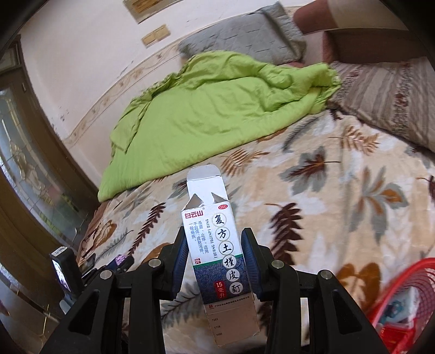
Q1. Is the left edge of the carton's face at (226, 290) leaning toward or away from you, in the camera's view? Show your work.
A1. Normal (right, down, forward): [0.13, -0.33, -0.94]
Result: Toward me.

